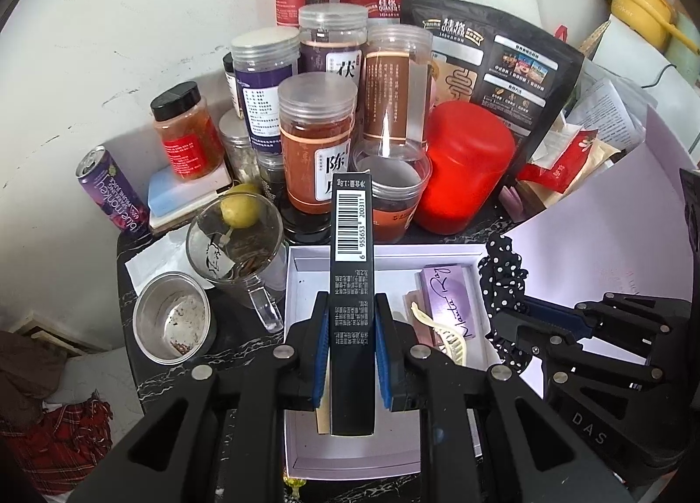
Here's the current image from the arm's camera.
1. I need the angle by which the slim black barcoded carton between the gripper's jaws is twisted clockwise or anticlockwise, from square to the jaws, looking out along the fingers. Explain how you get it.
Ends: upper 351,172; lower 351,435
Axis, lower to upper (right, down, forward): x=0.00, y=-0.99, z=0.14
Fingers: x=-0.01, y=-0.34, z=0.94
Result: 0 degrees
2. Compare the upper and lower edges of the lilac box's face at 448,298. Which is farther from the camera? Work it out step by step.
Normal (right, down, forward): x=0.06, y=-0.46, z=-0.89
Result: The upper edge
